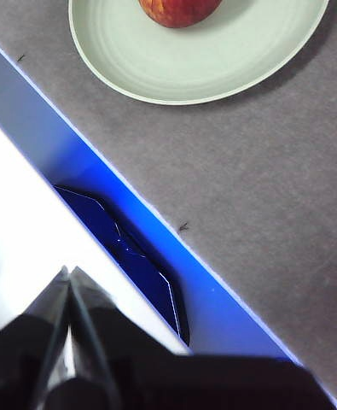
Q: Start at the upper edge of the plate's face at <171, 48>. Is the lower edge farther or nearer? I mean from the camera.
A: nearer
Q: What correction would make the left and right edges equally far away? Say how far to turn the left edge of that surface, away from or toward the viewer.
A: turn it toward the viewer by 5 degrees
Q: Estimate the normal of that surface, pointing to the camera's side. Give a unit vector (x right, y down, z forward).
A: [-0.06, -0.19, -0.98]
